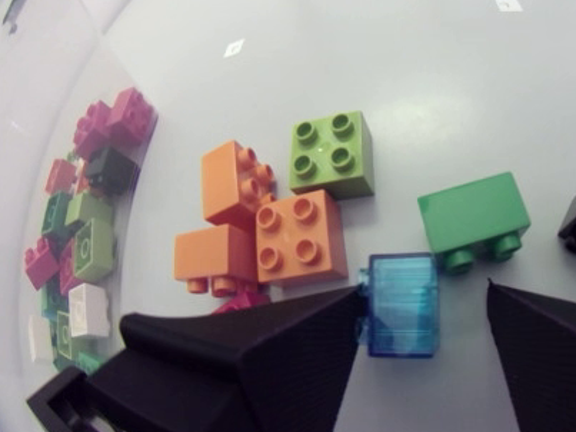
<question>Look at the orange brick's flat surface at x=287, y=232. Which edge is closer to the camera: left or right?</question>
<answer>Right.</answer>
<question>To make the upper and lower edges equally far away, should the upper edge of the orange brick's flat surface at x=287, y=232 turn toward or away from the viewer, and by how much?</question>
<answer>Turn it toward the viewer by 19°.</answer>
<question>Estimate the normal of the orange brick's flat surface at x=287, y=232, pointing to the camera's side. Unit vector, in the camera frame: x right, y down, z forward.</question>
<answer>x=-0.46, y=-0.33, z=-0.83</answer>
